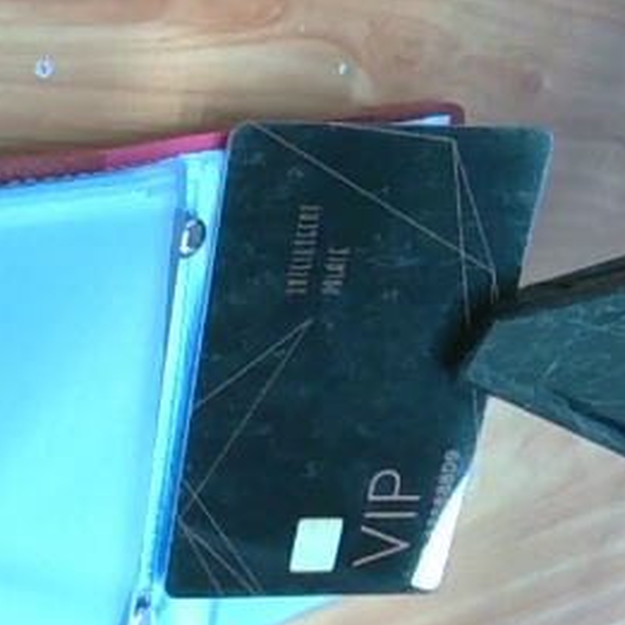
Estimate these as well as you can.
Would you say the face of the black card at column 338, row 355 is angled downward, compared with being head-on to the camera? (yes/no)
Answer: yes
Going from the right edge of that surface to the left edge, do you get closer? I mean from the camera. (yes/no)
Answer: yes
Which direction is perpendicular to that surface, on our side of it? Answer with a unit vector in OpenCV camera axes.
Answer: x=0.51, y=0.19, z=-0.84
